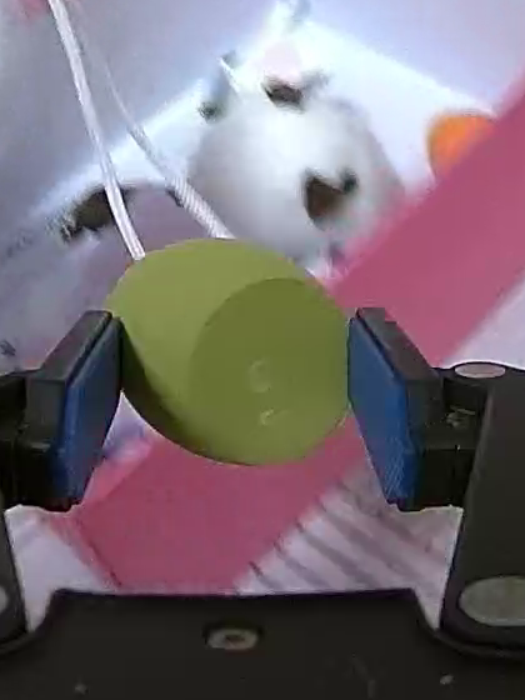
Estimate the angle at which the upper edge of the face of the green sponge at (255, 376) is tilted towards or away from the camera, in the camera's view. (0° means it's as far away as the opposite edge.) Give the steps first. Normal (right, down, forward): x=0.38, y=0.21, z=-0.90
Result: 15° towards the camera
